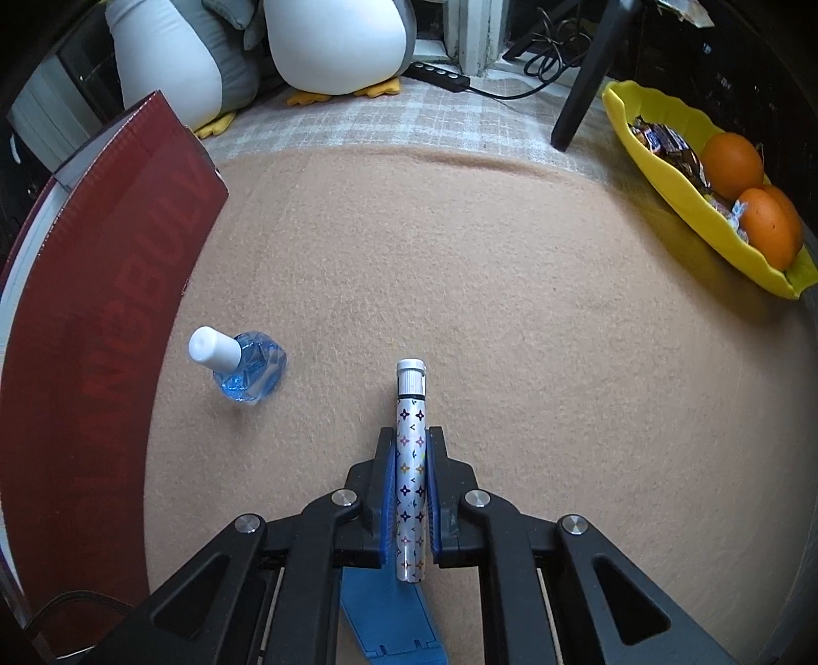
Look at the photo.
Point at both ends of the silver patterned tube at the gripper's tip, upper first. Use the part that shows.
(410, 358) and (411, 583)
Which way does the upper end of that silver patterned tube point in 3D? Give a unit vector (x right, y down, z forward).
x=0.00, y=-0.91, z=0.41
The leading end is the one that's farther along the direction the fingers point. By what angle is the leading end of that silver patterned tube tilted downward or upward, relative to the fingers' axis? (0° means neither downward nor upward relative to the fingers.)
55° up.
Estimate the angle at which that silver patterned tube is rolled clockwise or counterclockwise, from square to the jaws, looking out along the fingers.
1° CCW.
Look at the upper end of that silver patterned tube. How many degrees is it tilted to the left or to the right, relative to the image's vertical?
0°.
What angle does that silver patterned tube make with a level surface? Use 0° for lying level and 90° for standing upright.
4°.
